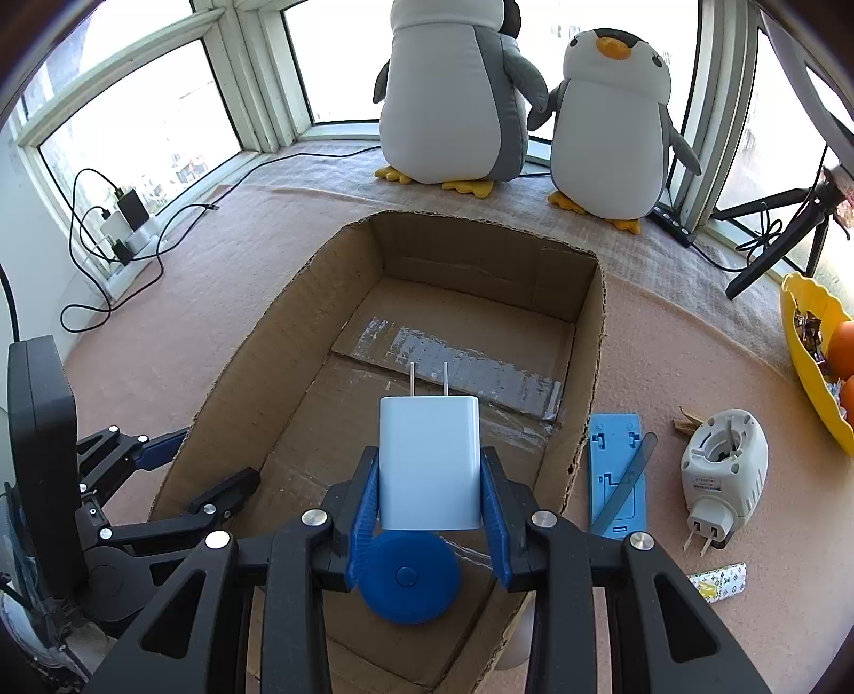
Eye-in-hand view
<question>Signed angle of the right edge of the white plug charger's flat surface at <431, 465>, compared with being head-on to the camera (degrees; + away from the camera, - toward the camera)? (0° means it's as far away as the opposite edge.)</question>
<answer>-1</answer>
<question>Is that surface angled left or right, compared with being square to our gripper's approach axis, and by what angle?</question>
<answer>2° left</answer>
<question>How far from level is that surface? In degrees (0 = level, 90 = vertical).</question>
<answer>14°</answer>
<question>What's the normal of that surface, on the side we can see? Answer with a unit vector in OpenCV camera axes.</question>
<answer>[-0.03, -0.36, -0.93]</answer>
